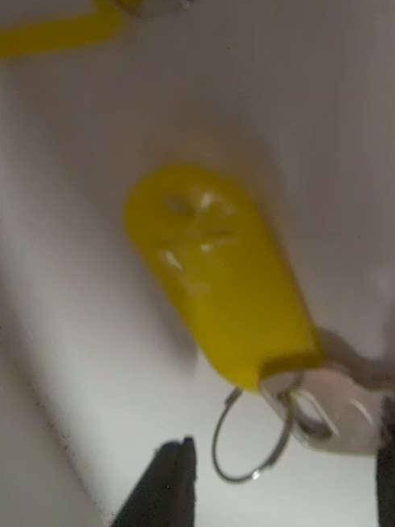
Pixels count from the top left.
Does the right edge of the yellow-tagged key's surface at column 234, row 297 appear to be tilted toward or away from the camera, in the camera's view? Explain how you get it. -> Normal (right, down, forward): [-0.34, 0.65, -0.68]
Result: Toward the camera
